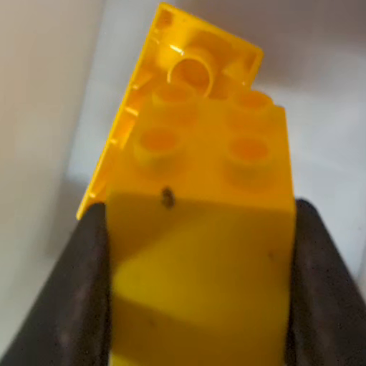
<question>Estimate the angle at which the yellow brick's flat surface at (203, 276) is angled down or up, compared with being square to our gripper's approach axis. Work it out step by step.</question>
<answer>Normal (right, down, forward): (-0.11, 0.38, -0.92)
Fingers: (0.00, -0.78, 0.63)
Result: Up by 28°.</answer>
